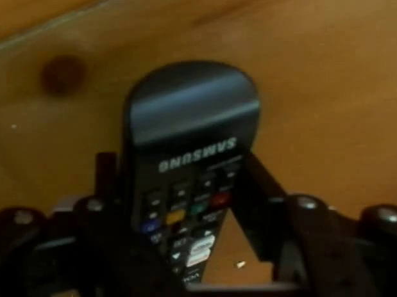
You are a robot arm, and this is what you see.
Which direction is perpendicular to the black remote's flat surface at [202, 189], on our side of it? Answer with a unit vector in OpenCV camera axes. x=0.46, y=0.68, z=-0.58
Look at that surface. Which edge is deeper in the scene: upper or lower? the lower edge
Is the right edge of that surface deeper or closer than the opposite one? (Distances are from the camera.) deeper
